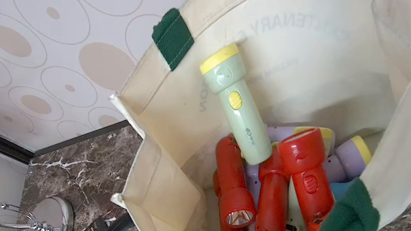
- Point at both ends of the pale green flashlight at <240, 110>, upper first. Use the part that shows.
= <217, 51> and <261, 162>
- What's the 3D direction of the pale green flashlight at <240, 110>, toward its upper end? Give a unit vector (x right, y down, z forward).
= x=-0.45, y=-0.89, z=-0.06
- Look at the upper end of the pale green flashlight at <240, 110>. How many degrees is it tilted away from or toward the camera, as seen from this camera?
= 6° toward the camera
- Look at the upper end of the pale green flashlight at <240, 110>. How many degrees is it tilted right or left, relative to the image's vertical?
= 22° left
